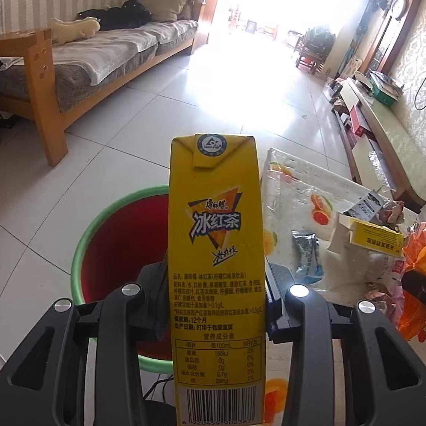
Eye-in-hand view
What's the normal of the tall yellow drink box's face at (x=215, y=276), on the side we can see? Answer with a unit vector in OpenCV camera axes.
(0.01, -0.21, -0.98)
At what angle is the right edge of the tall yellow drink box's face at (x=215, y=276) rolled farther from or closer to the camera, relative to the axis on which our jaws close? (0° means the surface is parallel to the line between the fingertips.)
0 degrees
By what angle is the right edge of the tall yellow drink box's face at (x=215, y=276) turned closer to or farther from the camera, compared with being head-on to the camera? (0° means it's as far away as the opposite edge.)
1 degree farther
